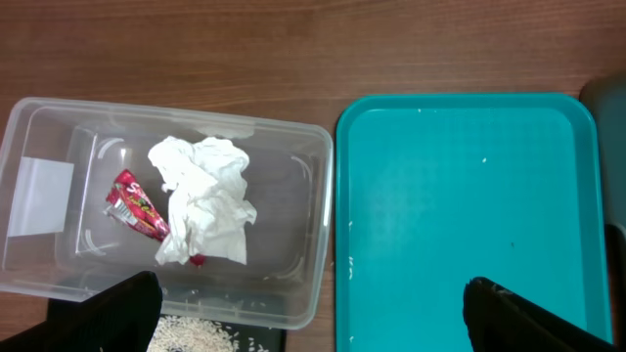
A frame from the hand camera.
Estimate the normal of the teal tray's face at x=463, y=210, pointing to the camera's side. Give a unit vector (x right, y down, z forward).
x=-0.04, y=-0.10, z=-0.99
